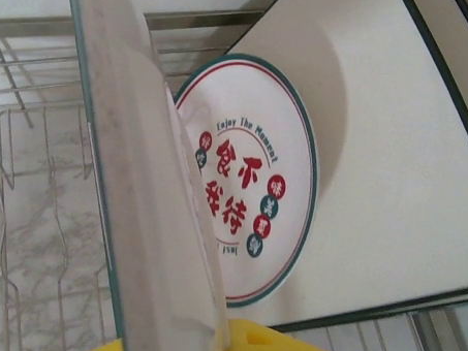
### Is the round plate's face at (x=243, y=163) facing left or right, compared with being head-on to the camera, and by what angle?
47° left

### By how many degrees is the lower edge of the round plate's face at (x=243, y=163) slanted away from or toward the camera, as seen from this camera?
2° toward the camera

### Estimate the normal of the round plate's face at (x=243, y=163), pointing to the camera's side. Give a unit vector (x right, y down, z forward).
[-0.75, -0.01, -0.66]

